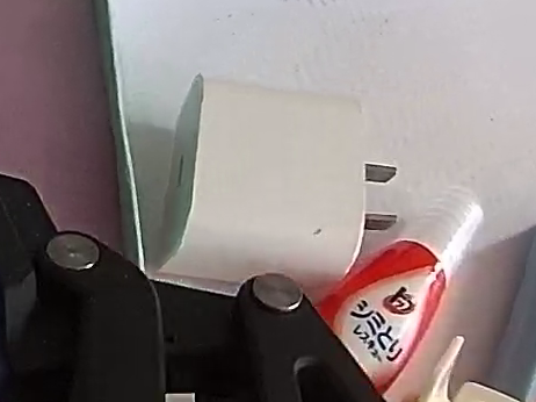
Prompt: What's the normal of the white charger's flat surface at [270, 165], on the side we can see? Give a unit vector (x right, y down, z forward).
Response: x=0.36, y=-0.34, z=-0.87

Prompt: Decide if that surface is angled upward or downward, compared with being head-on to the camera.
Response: up

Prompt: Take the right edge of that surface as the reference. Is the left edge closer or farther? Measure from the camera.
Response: closer

